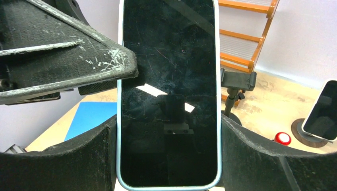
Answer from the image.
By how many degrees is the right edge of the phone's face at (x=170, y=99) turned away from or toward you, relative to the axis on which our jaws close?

away from me by 2 deg

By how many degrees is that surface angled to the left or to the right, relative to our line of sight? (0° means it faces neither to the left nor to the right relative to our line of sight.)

to the right by 1 deg

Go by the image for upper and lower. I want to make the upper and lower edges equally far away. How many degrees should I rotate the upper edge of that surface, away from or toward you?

turn it toward me by 4 deg

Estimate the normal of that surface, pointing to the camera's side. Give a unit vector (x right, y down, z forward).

x=0.01, y=-0.09, z=-1.00

